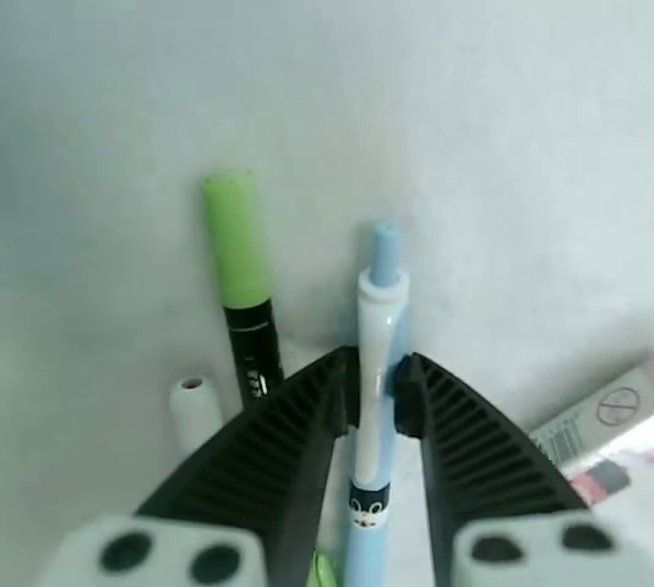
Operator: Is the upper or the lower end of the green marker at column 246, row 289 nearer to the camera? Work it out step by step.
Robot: Ends: upper column 226, row 173; lower column 264, row 403
Axis, lower to upper (right, down, forward): (-0.10, -0.94, -0.34)
Result: The upper end.
